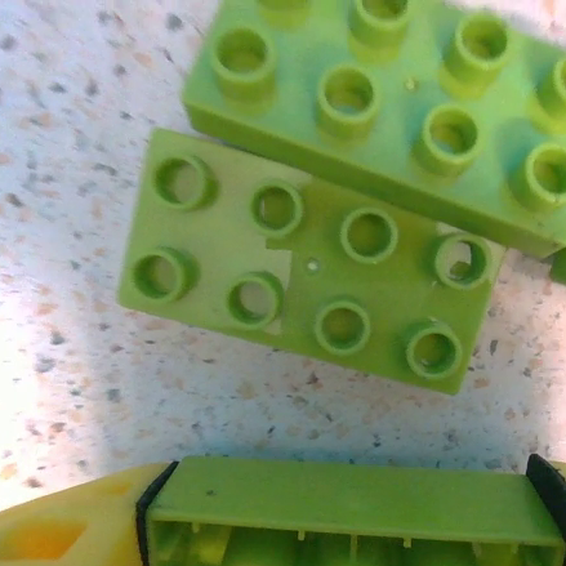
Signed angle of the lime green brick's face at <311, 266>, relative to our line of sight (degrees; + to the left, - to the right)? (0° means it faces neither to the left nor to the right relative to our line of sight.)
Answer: 4
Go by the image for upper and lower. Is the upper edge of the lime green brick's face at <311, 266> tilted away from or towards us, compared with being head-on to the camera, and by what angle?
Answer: towards by 4 degrees
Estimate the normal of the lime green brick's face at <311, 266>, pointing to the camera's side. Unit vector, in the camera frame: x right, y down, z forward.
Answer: x=-0.12, y=0.10, z=-0.99
